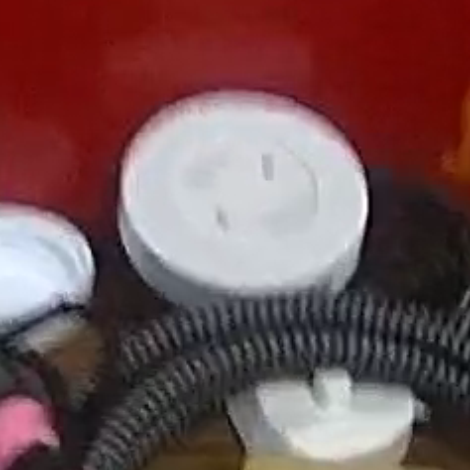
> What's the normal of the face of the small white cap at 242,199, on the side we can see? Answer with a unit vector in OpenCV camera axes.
[0.08, -0.57, -0.82]
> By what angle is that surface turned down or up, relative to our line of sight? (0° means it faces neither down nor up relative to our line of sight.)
36 degrees up.
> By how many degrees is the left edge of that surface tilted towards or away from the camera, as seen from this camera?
6 degrees towards.
